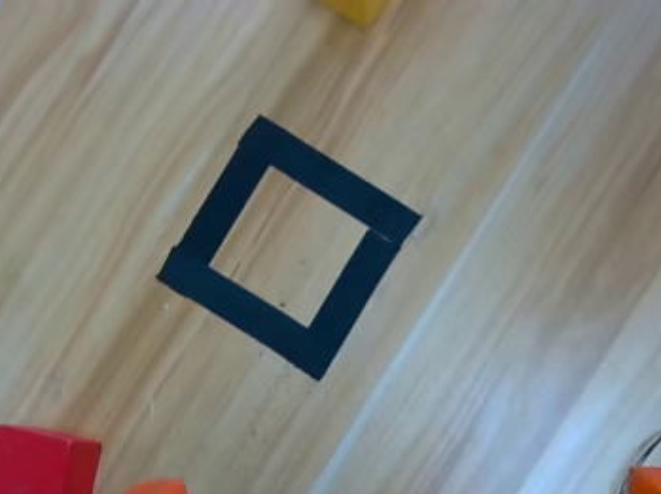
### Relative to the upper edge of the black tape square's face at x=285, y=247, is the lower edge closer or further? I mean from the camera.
Closer

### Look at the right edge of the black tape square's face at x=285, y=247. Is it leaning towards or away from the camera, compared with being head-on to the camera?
Towards

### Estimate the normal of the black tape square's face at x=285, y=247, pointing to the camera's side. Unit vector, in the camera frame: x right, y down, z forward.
(-0.08, -0.27, -0.96)

